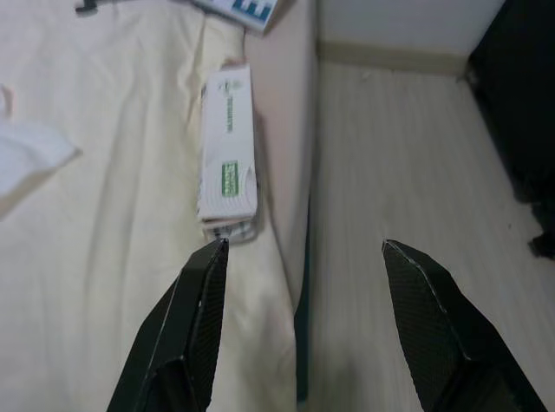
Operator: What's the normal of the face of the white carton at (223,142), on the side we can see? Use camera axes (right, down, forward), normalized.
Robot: x=0.14, y=-0.49, z=-0.86
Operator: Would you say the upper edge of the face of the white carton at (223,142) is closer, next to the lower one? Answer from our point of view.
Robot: nope
